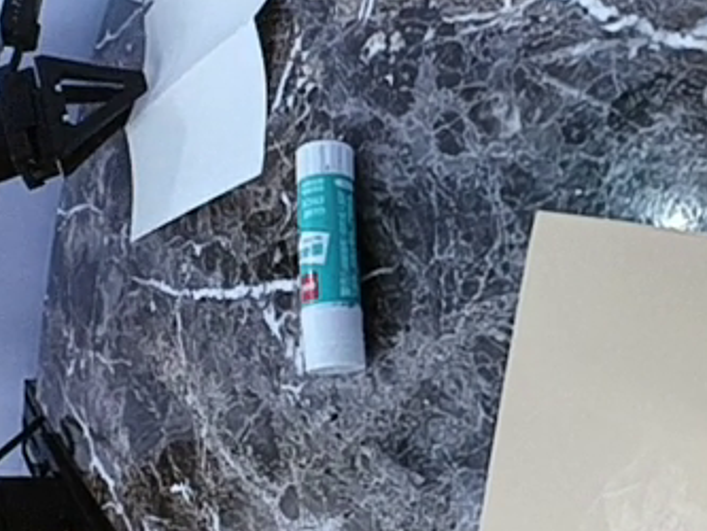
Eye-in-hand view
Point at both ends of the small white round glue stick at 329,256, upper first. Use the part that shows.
324,140 and 337,372
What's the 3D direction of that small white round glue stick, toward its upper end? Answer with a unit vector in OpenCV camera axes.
[-0.07, -0.97, 0.25]
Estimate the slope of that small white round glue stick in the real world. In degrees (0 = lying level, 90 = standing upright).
1°
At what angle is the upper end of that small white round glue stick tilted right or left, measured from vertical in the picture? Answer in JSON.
{"direction": "left", "degrees": 3}
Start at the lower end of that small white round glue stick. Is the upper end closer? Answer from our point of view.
No
